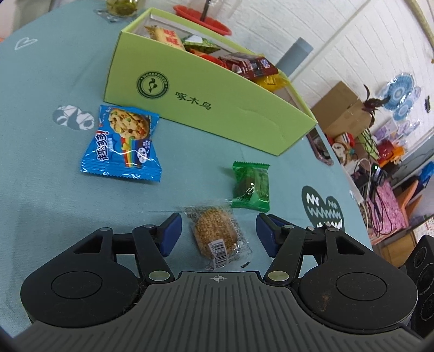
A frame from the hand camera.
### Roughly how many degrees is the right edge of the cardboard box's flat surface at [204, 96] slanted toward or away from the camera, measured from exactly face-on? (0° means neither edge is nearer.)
4 degrees away.

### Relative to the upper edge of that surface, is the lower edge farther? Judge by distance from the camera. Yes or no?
Yes.

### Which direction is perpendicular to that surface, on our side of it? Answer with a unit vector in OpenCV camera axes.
x=0.11, y=0.83, z=-0.54

